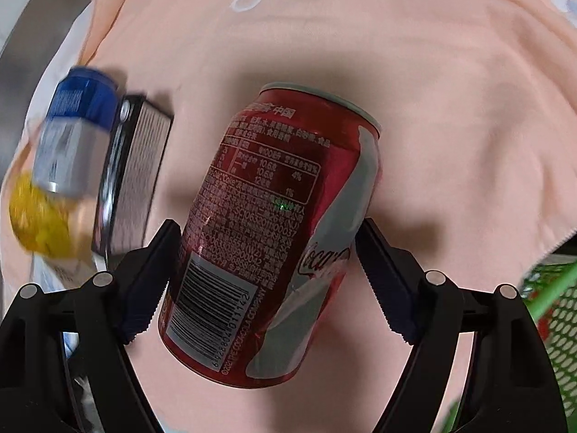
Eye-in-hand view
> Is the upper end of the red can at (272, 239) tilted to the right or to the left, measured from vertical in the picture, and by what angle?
right by 21 degrees
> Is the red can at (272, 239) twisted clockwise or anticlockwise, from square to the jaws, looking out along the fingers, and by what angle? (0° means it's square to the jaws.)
clockwise by 22 degrees
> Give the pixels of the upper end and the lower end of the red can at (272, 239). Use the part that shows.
(323, 92) and (215, 381)
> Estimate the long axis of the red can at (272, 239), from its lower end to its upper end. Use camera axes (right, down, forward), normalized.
[0.34, -0.94, -0.01]
